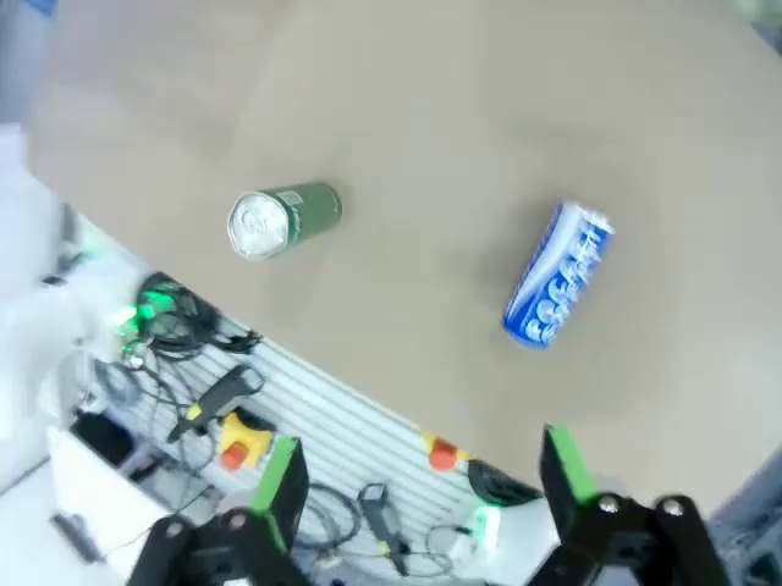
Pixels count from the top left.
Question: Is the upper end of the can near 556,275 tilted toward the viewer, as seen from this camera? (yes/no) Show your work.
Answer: Ends: upper 590,209; lower 519,341
Axis, lower to upper (right, down, forward): [0.35, -0.85, -0.40]
Result: yes

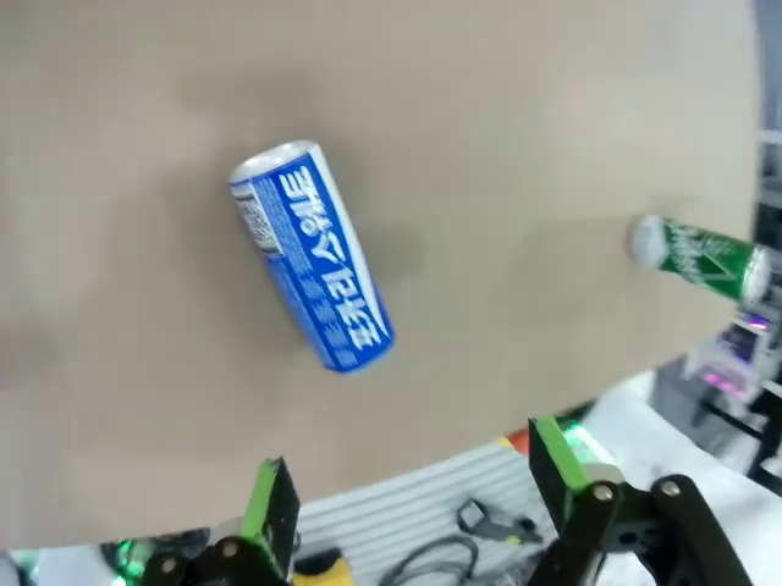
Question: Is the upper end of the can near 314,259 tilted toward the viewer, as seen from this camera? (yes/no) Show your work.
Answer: Ends: upper 266,150; lower 365,367
Axis, lower to upper (right, down, forward): [-0.33, -0.83, -0.45]
Result: yes

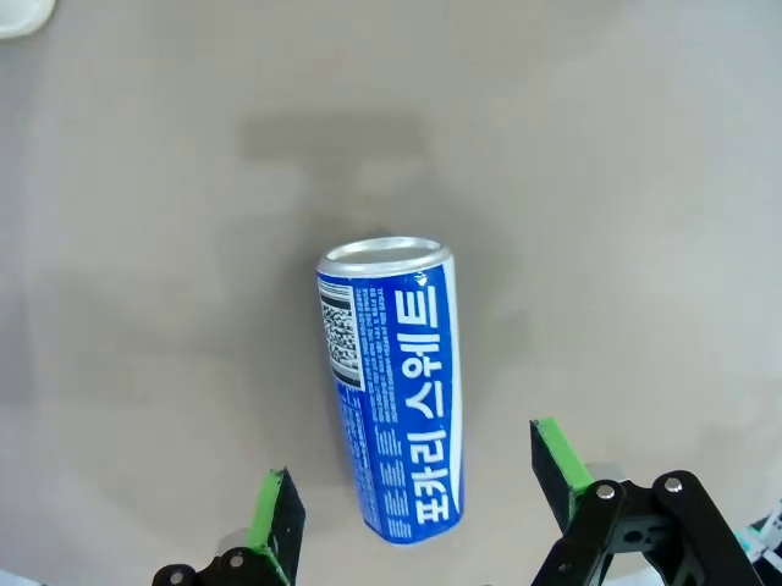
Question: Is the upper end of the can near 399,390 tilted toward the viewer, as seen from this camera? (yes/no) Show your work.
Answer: Ends: upper 381,237; lower 416,543
Axis, lower to upper (right, down, forward): [-0.11, -0.95, -0.28]
Result: yes

